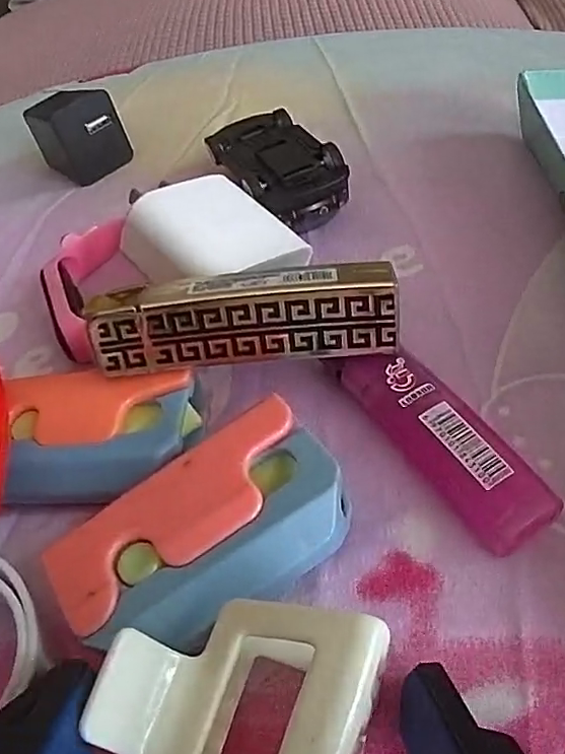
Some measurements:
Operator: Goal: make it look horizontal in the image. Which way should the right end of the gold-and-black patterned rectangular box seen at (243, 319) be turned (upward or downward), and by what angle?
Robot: turn it downward by 5 degrees
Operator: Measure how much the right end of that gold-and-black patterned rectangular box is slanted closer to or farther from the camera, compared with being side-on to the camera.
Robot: closer to the camera by 7 degrees
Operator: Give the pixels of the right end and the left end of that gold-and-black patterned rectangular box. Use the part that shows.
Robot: (399, 308) and (87, 338)
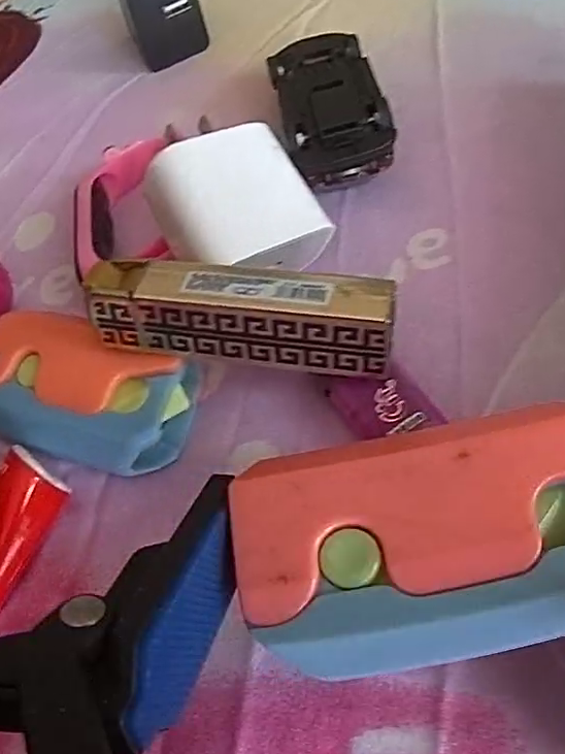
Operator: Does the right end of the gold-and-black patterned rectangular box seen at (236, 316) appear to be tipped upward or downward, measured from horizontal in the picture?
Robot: downward
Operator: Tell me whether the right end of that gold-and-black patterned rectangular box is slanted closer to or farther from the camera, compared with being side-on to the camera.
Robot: closer to the camera
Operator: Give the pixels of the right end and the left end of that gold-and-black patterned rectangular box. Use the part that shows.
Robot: (392, 339) and (82, 293)
